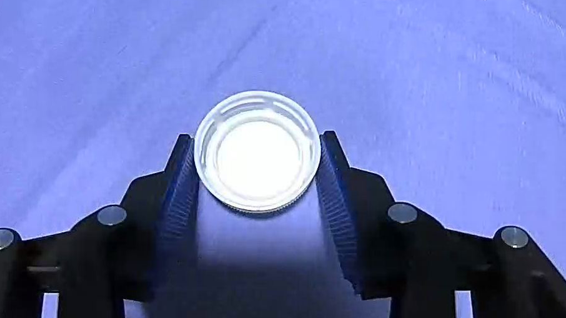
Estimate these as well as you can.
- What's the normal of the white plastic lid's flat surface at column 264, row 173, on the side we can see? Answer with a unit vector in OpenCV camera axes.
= x=0.00, y=0.16, z=-0.99
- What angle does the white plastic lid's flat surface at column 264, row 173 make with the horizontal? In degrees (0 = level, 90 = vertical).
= 26 degrees
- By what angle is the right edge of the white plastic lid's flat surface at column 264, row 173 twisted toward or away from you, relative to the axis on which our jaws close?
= 4 degrees toward
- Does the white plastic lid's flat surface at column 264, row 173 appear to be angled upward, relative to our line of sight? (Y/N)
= N
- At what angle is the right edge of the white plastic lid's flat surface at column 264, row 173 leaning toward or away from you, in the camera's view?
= 3 degrees toward
